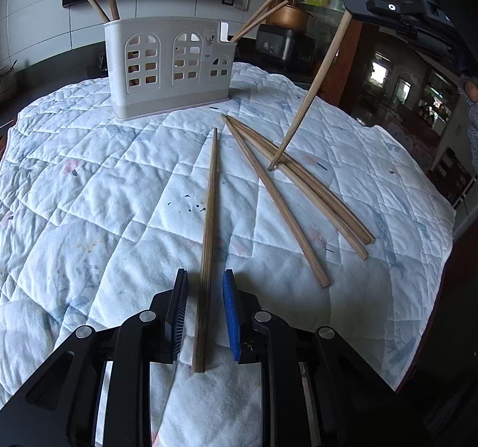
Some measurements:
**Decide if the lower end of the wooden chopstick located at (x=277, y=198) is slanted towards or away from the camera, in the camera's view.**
towards

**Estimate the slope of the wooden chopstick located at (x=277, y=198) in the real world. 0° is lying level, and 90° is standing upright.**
1 deg

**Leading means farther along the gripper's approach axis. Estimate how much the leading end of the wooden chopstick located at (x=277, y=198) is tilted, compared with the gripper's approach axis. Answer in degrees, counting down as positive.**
-39

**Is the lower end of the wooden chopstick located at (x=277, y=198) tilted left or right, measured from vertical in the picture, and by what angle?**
right by 31 deg

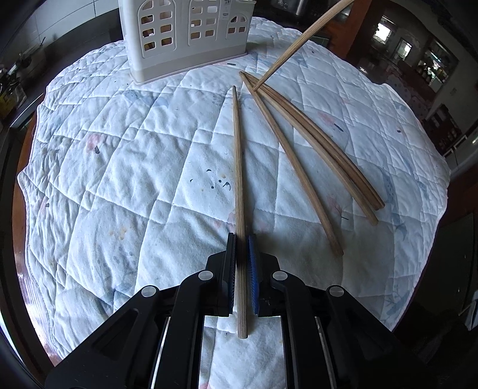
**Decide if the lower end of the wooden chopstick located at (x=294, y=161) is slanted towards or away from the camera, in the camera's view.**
towards

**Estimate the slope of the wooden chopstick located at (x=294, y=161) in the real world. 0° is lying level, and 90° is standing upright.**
1 deg

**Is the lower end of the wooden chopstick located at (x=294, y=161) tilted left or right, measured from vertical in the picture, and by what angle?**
right by 29 deg

